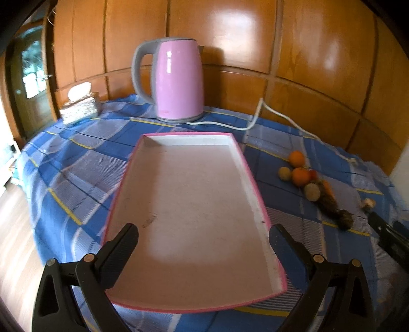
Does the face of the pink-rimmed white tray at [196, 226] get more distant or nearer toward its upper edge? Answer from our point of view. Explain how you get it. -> Normal (right, down, forward): (0.05, -0.77, -0.64)
Result: More distant
